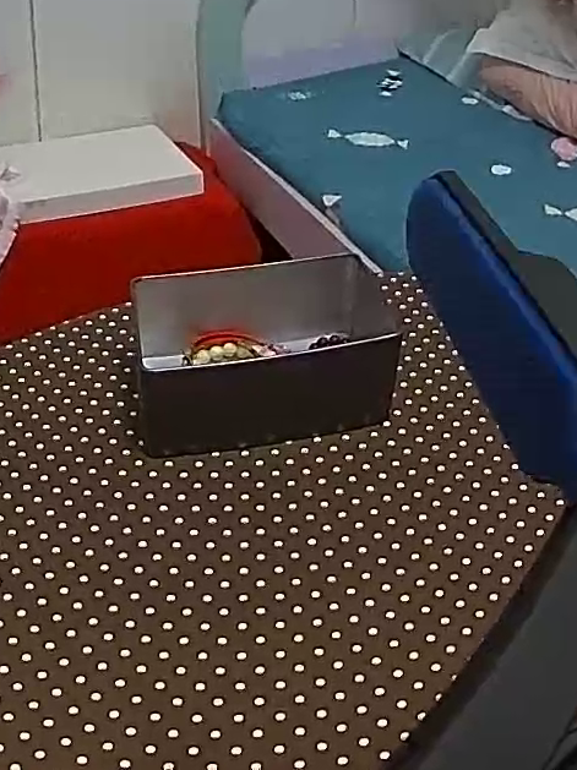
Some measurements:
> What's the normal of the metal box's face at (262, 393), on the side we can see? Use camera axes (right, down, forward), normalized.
(0.25, 0.64, -0.72)
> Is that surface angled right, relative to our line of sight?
yes
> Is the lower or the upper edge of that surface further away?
lower
